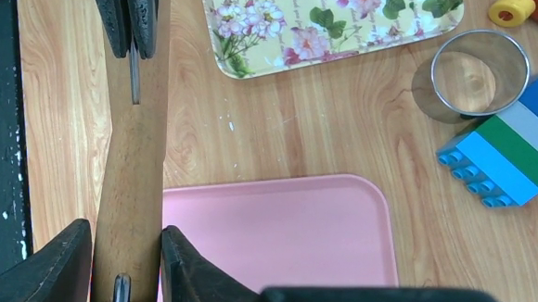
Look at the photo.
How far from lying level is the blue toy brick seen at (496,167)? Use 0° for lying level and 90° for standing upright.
1 degree
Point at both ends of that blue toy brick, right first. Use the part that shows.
(532,199) and (463,137)
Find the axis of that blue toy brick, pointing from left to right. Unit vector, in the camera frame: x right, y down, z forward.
(0.67, 0.74, -0.06)
